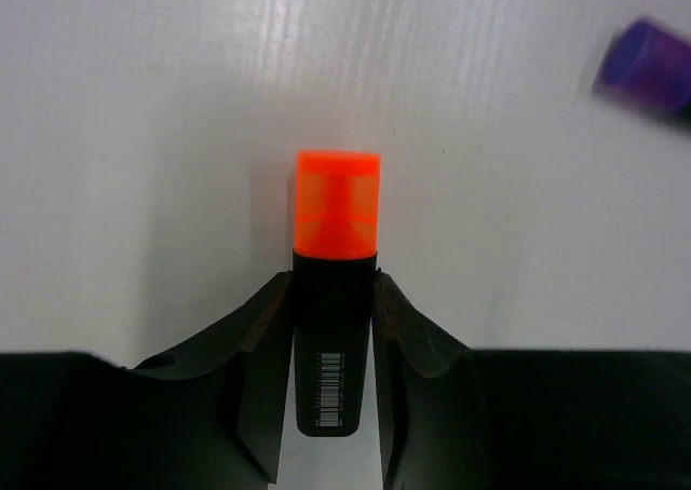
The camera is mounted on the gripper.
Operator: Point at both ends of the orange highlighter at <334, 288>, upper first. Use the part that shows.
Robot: <340, 151> and <328, 436>
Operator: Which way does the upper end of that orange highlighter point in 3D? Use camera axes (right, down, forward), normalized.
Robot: (0.05, -0.96, -0.29)
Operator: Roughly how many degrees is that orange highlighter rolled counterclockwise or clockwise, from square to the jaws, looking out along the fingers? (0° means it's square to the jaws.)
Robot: CW by 4 deg.
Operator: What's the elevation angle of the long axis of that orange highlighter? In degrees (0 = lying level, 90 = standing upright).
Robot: 0 deg.
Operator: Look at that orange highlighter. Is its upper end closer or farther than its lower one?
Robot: Closer.
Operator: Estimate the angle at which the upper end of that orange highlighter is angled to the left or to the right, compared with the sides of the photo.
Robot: Right by 2 deg.
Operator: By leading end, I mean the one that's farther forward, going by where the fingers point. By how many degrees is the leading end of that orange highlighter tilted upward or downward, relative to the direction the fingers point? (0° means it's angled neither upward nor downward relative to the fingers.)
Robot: Up by 55 deg.
